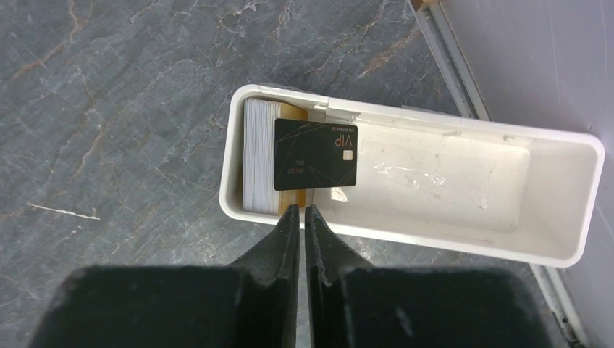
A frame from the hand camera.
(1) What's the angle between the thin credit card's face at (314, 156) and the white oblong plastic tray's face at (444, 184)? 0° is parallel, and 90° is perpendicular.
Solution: 34°
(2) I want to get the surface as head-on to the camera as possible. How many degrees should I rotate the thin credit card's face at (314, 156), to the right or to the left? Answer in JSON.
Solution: {"turn": "left", "degrees": 34}
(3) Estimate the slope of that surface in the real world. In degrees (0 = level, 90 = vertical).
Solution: 34°
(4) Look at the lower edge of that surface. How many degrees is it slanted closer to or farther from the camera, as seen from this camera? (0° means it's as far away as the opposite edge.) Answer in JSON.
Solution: {"direction": "farther", "degrees": 1}
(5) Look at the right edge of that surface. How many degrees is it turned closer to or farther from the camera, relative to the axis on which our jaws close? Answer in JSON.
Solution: {"direction": "farther", "degrees": 32}
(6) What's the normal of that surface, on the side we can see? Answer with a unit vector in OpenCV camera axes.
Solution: [0.54, 0.06, -0.84]
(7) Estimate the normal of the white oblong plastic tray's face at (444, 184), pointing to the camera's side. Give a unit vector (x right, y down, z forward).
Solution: [-0.03, 0.08, -1.00]
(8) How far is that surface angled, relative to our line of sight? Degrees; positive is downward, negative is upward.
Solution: 7
